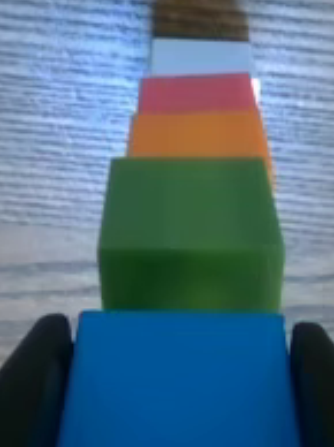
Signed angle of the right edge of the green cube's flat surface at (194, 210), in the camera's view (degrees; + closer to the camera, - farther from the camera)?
3
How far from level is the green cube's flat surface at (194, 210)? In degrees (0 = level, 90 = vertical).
79 deg
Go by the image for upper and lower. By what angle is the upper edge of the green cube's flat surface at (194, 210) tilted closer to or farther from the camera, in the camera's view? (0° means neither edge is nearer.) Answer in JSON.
{"direction": "farther", "degrees": 47}
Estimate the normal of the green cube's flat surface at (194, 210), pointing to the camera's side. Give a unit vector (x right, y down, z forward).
[-0.06, -0.72, -0.69]
